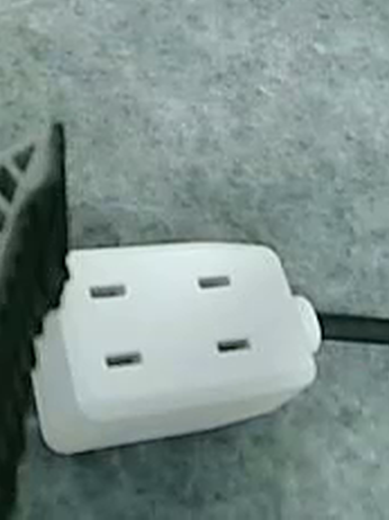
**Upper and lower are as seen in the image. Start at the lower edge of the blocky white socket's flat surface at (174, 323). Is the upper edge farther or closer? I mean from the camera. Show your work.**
Normal (right, down, forward): (0.40, -0.40, -0.82)
Result: farther

